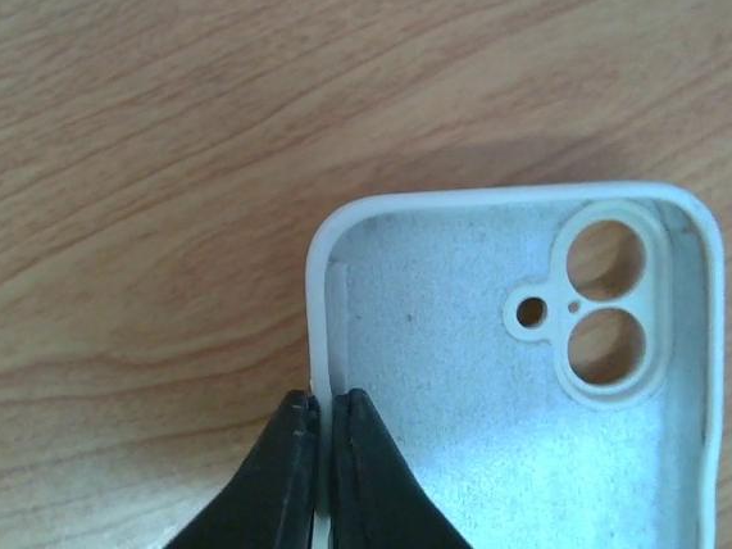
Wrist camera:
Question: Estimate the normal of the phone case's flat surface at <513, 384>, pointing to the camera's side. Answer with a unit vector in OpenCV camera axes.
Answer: (0.20, 0.13, -0.97)

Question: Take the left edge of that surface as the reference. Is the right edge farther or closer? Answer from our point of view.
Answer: Farther

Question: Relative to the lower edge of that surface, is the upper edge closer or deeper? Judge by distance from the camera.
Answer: Closer

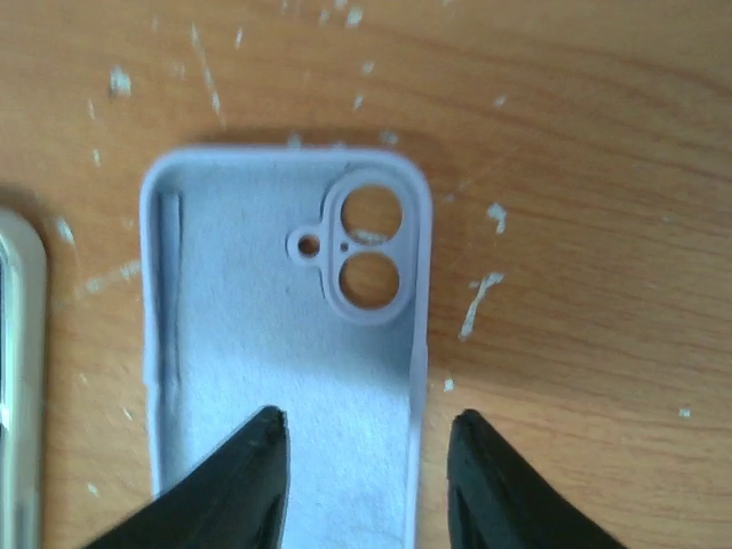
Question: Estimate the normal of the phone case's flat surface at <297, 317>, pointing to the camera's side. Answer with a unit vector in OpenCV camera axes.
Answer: (-0.07, 0.15, -0.99)

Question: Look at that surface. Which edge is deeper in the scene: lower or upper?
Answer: Lower

